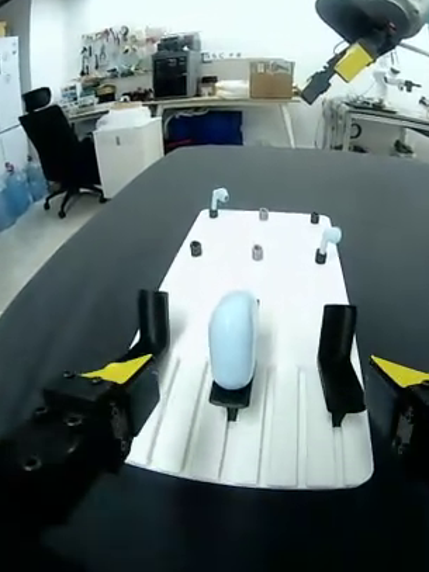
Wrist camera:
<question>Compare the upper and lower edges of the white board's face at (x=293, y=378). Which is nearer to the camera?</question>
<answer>lower</answer>
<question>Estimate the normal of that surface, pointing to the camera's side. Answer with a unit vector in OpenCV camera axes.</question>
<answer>x=-0.08, y=-0.76, z=-0.65</answer>
